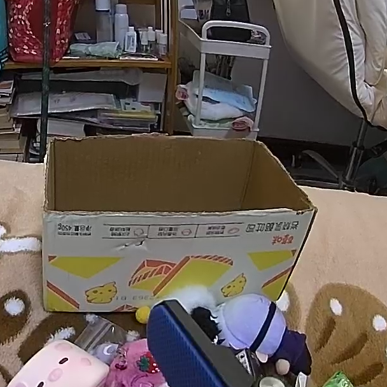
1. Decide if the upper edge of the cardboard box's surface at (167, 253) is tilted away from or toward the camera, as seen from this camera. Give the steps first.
Normal (right, down, forward): x=0.28, y=0.55, z=-0.78
Result: toward the camera
